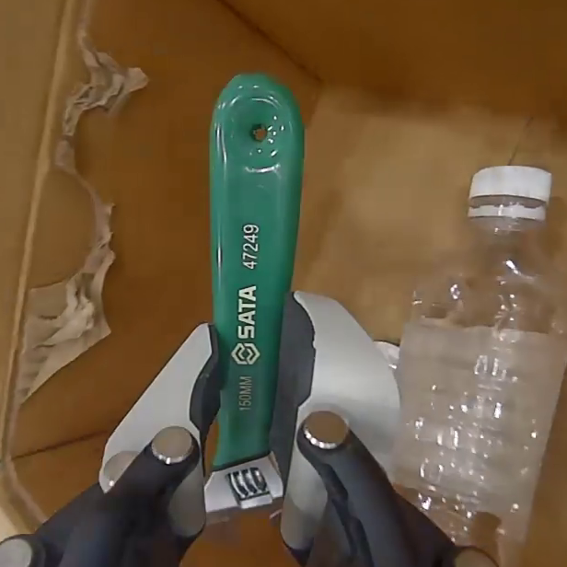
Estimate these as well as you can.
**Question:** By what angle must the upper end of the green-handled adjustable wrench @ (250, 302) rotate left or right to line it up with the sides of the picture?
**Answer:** Turn it left by 3°

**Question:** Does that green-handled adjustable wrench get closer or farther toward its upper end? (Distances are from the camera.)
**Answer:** Closer

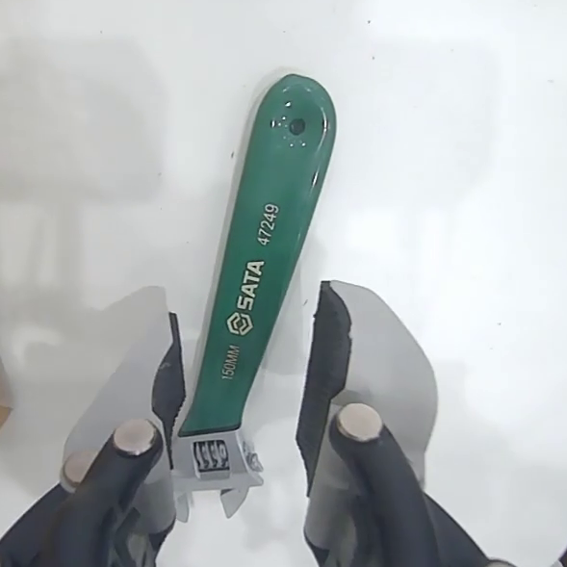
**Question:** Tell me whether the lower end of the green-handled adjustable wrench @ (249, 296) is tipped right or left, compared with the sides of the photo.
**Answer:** Left

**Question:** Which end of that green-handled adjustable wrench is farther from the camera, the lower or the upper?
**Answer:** Lower

